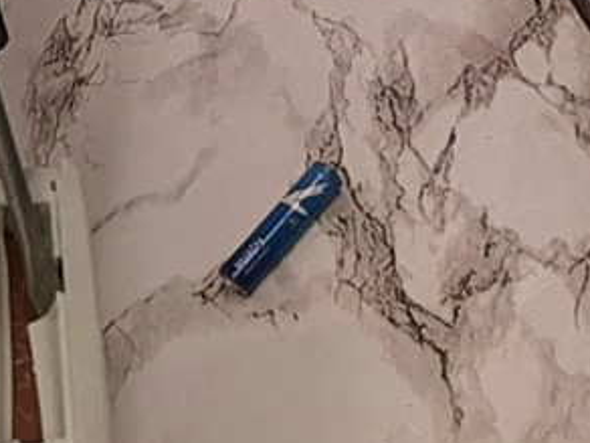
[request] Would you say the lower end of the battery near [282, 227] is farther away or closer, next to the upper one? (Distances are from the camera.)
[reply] closer
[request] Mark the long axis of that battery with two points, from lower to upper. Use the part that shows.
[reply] [231, 285] and [333, 167]
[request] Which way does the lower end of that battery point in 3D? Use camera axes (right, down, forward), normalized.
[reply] (-0.64, 0.73, -0.24)
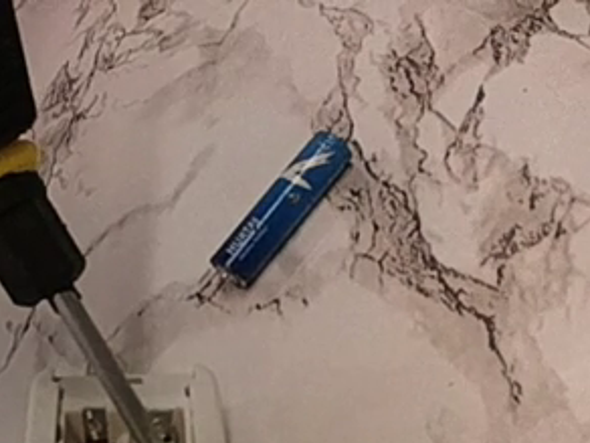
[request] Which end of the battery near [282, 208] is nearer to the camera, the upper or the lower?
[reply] lower
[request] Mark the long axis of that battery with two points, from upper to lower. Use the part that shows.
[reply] [338, 137] and [228, 279]
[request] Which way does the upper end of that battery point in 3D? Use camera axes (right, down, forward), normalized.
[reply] (0.58, -0.77, 0.26)
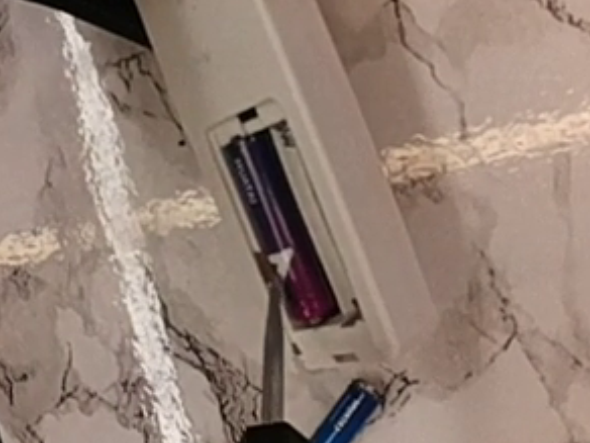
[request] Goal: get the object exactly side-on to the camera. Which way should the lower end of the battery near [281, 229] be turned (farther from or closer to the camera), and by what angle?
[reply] turn it 3 deg closer to the camera
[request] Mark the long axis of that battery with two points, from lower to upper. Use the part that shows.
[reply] [323, 323] and [239, 136]
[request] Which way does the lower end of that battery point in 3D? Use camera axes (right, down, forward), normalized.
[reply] (0.41, 0.91, 0.05)
